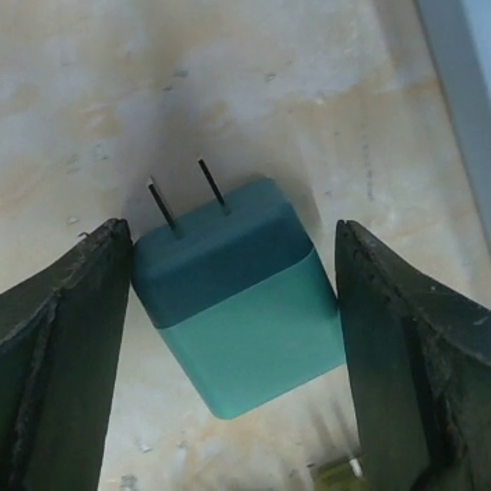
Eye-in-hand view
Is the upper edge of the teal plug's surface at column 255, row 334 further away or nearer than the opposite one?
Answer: nearer
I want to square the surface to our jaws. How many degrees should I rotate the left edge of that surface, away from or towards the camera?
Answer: turn it 7 degrees away from the camera
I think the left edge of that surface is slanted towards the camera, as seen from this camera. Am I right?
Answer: yes
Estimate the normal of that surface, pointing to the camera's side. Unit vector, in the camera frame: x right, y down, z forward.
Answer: x=0.15, y=0.43, z=-0.89
